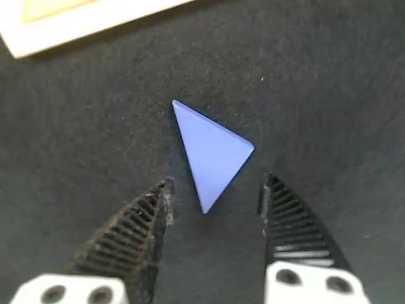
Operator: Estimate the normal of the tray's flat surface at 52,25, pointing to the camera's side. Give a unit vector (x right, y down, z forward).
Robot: [0.12, 0.40, -0.91]
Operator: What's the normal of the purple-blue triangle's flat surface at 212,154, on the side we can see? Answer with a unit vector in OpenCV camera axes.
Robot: [0.11, 0.44, -0.89]
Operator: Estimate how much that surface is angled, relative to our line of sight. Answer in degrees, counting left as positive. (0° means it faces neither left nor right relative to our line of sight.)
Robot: -9
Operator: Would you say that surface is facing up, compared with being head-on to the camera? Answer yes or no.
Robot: no
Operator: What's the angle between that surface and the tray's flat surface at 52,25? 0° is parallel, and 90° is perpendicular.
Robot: 2 deg
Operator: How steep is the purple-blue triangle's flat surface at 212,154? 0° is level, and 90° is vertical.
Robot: 1 deg
